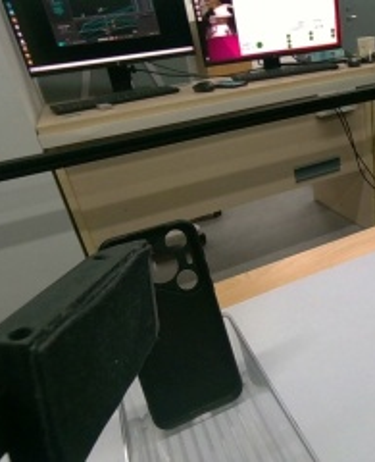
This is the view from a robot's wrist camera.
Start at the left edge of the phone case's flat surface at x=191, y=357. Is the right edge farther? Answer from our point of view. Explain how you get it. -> Normal (right, down, forward): x=0.12, y=0.01, z=-0.99
Result: Yes.
